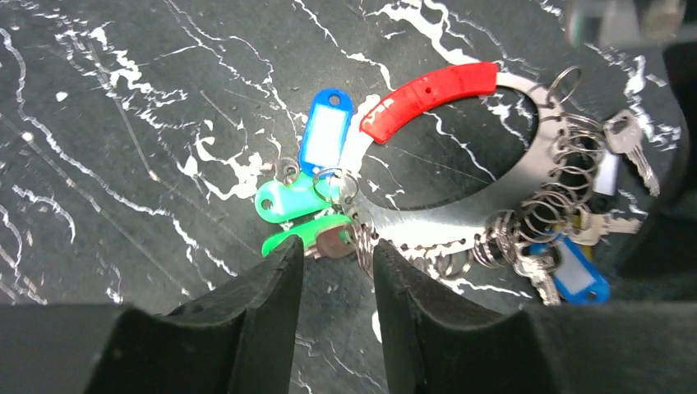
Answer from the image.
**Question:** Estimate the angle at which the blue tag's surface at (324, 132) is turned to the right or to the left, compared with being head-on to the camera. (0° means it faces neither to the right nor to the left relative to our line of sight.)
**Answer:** 2° right.

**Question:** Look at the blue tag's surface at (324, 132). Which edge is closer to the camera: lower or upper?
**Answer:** Lower.

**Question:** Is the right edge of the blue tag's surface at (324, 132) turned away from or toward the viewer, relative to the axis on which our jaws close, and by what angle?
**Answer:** 4° away.

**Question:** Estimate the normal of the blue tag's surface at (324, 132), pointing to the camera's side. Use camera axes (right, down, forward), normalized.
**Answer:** [0.10, -0.07, -0.99]

